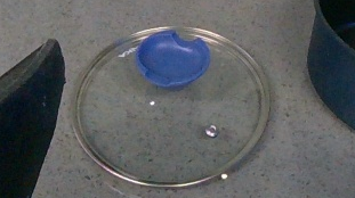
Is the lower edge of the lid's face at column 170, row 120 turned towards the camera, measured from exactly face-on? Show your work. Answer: Normal (right, down, forward): [0.00, -0.66, -0.75]
Result: yes
